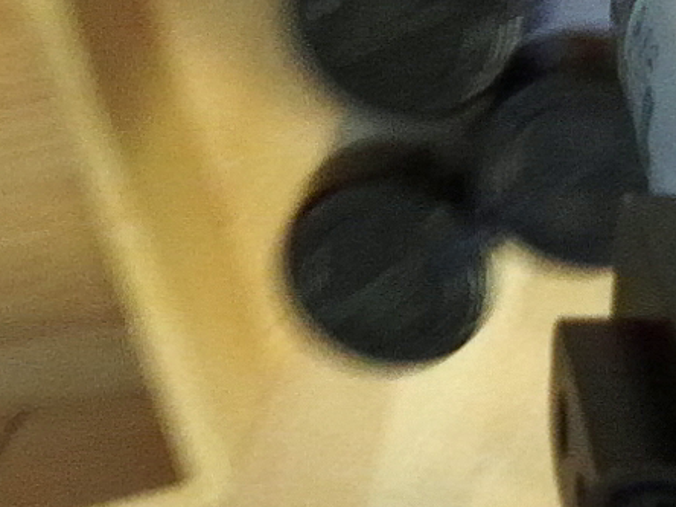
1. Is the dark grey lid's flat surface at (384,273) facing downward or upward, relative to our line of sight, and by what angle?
Downward by 24 degrees.
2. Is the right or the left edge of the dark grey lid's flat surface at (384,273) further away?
The left edge.
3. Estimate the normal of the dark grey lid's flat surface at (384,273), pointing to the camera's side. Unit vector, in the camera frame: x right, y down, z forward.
x=-0.18, y=0.39, z=-0.90
